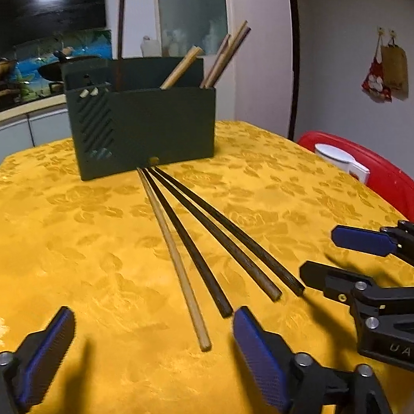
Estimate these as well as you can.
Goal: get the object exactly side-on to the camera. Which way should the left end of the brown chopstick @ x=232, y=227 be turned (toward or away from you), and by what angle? Turn it toward me by 43°
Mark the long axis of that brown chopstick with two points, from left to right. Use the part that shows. x=154, y=167 and x=304, y=293
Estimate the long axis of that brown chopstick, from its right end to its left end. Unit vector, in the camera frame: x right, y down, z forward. x=-0.57, y=-0.45, z=0.69
